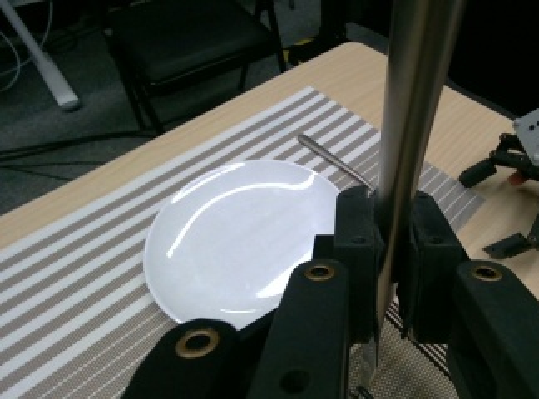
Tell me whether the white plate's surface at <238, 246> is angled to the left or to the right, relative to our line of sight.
left
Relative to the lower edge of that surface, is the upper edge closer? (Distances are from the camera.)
no
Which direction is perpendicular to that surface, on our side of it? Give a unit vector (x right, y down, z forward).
[-0.13, -0.60, -0.79]
